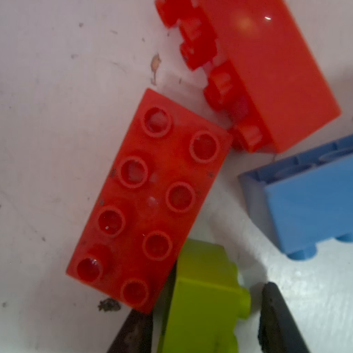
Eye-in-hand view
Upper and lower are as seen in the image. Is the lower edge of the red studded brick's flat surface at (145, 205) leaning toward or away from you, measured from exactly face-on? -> Away from me
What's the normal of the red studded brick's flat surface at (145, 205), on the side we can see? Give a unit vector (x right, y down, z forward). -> (-0.05, 0.10, -0.99)
